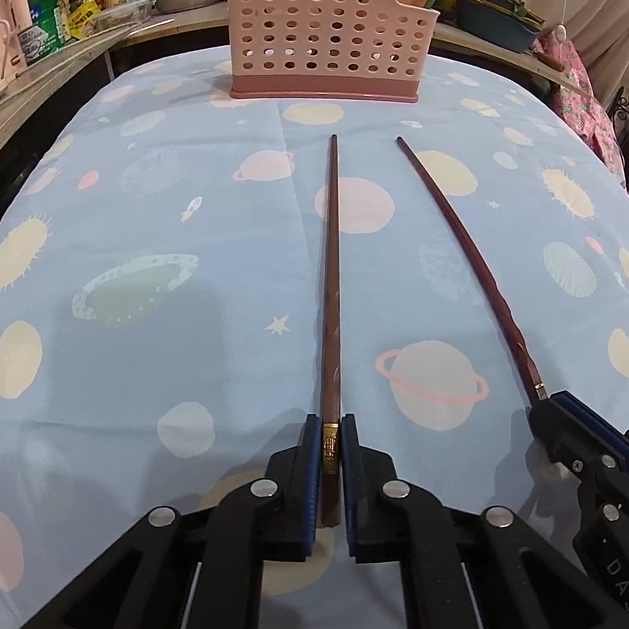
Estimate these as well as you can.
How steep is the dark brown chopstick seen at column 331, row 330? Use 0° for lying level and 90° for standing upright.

2 degrees

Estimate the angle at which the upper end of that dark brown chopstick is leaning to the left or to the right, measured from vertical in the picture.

1 degree right

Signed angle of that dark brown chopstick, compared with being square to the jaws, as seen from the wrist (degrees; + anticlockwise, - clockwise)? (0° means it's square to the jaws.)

-1

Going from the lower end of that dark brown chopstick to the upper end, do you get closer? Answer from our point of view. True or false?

false

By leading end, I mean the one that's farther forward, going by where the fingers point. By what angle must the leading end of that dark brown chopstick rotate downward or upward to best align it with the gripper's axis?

turn it 47 degrees down

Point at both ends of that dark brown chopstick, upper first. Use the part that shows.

column 333, row 134 and column 329, row 526

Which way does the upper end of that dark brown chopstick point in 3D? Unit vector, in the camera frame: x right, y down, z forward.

(0.03, -0.85, 0.52)

